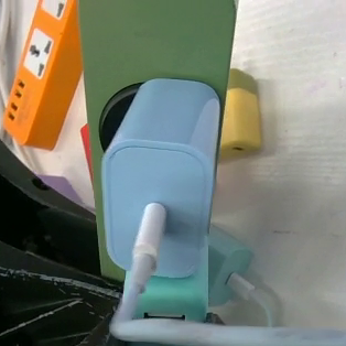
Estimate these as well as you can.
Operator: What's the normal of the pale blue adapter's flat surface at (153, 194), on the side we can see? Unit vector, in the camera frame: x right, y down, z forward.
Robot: x=-0.08, y=0.41, z=-0.91
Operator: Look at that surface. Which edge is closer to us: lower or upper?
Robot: Upper
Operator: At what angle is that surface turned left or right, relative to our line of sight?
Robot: 8° left
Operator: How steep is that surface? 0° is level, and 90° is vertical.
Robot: 46°
